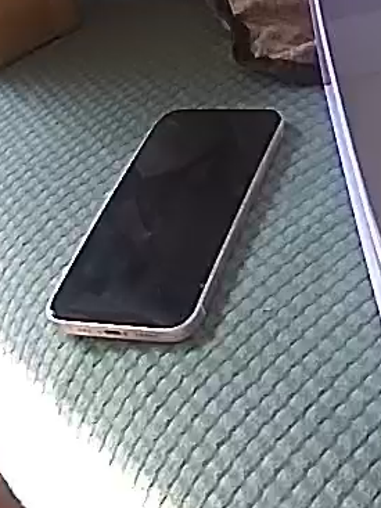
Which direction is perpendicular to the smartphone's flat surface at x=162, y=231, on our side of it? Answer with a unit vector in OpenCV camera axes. x=-0.26, y=-0.72, z=-0.65
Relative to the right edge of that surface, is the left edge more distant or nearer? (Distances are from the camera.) More distant.
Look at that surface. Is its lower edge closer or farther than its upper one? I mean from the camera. Closer.
